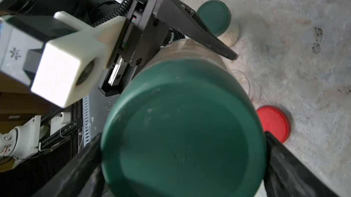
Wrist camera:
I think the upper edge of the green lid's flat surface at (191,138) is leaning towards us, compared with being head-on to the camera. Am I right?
yes
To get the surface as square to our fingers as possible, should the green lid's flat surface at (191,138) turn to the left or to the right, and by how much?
0 degrees
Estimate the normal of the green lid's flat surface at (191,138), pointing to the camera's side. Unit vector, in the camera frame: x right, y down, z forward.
(-0.04, 0.41, -0.91)
